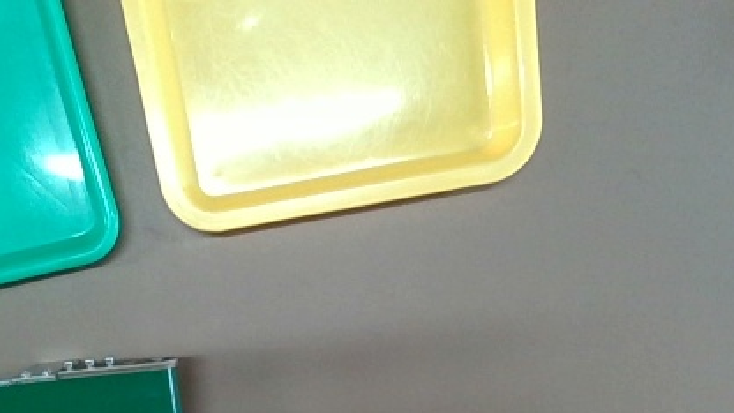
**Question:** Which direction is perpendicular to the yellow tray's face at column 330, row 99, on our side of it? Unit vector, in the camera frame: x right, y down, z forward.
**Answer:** (0.13, -0.02, -0.99)

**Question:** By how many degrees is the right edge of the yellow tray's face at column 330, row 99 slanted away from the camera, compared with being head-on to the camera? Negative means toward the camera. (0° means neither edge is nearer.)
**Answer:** 4

